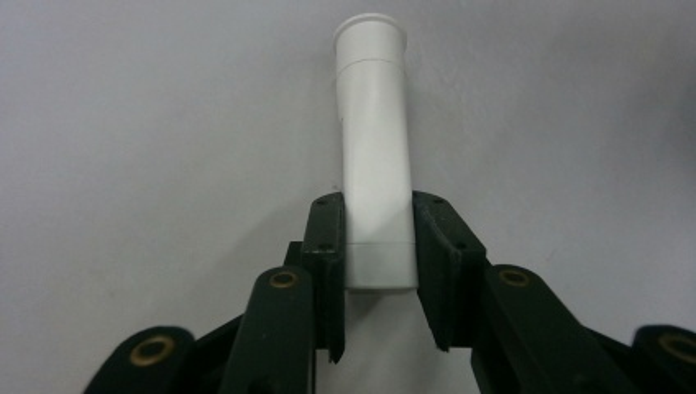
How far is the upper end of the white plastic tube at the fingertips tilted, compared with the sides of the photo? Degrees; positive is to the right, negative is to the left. -3
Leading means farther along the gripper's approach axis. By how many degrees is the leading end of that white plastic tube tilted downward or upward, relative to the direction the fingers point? 54 degrees up
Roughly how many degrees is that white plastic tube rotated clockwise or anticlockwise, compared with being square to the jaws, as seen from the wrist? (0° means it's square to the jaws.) 2 degrees anticlockwise
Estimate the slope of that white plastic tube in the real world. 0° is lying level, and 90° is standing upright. 4 degrees
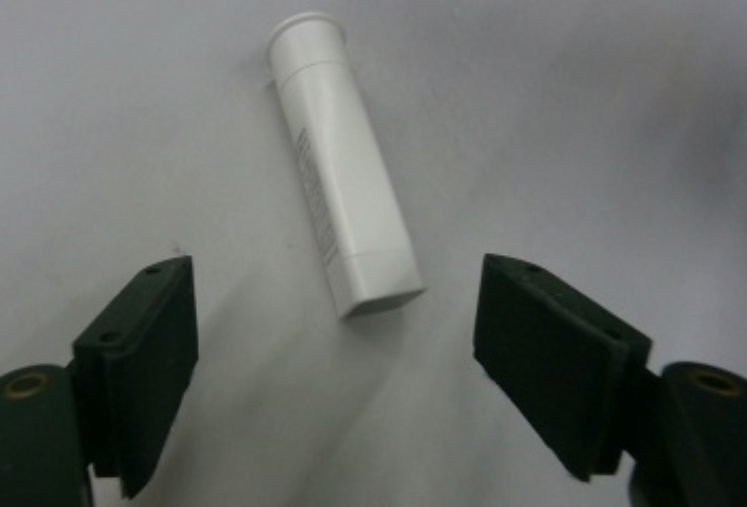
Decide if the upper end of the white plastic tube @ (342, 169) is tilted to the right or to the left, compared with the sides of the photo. left
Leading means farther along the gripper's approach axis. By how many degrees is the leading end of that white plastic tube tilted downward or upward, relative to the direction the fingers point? 53 degrees up
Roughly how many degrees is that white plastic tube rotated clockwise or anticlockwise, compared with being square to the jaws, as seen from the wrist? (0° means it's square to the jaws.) 17 degrees anticlockwise
